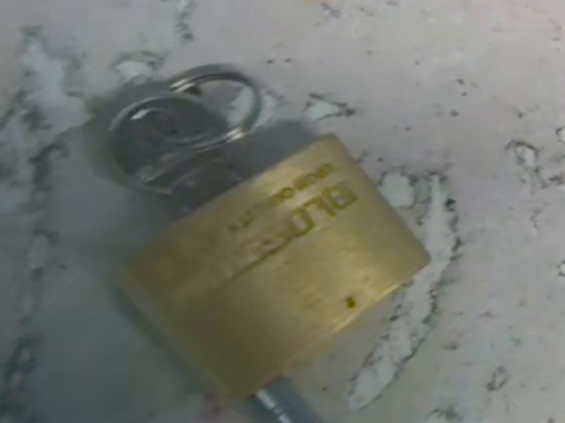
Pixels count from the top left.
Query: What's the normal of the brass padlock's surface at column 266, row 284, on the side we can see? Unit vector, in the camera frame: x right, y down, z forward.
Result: [0.05, -0.13, -0.99]
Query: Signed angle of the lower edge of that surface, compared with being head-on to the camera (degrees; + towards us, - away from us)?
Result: 4
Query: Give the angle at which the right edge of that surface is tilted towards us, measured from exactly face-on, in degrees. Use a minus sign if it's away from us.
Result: -2
